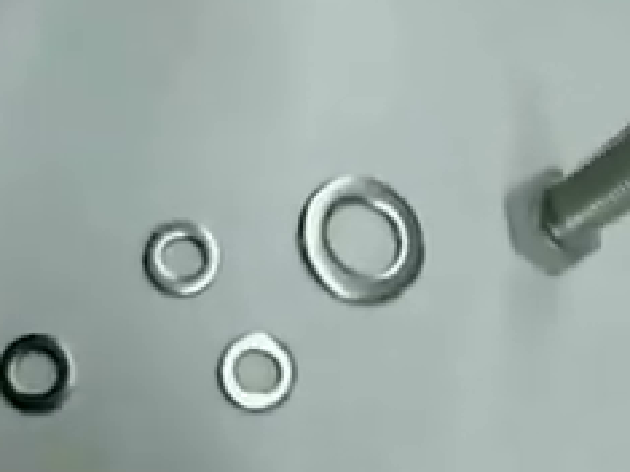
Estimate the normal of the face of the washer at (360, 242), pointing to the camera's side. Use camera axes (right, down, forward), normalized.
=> x=0.28, y=-0.37, z=-0.89
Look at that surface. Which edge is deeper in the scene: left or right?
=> right
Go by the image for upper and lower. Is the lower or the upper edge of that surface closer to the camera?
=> lower
